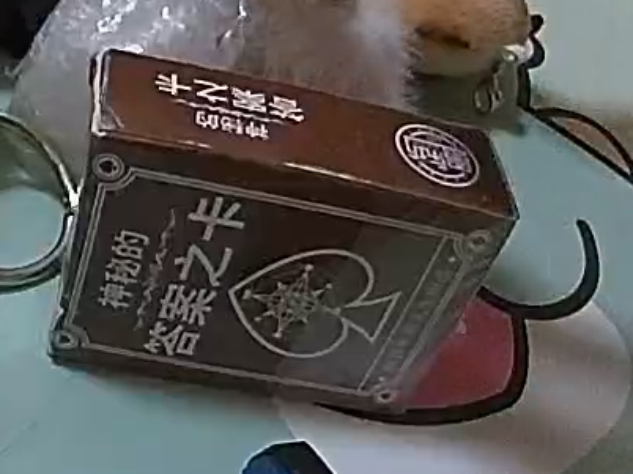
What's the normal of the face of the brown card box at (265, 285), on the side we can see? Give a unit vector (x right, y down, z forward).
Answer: x=0.12, y=0.65, z=-0.75
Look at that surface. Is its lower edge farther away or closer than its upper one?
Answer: farther away
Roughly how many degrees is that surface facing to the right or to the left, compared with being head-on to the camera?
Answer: right by 6 degrees
